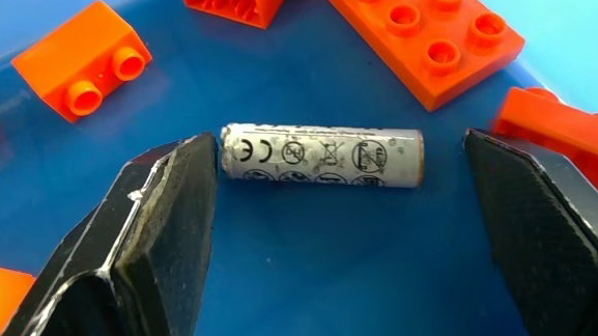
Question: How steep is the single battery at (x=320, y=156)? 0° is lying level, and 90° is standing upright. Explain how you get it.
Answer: Ends: left (x=219, y=154); right (x=424, y=158)
Axis, right to left (right, down, forward): x=-0.99, y=-0.02, z=0.15
Up: x=-0.09, y=-0.34, z=-0.94
Result: 2 deg

